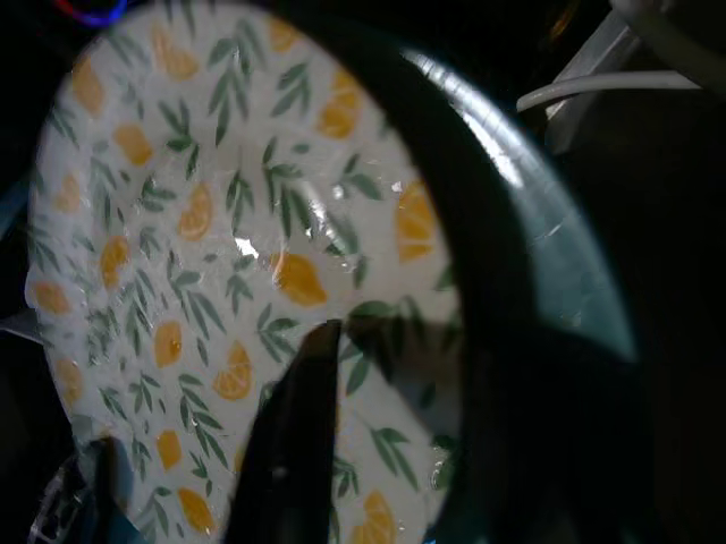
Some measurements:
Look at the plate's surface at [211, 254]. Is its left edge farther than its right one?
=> yep
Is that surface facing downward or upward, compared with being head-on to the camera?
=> downward
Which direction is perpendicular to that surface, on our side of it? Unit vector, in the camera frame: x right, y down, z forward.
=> x=-0.50, y=0.17, z=-0.85
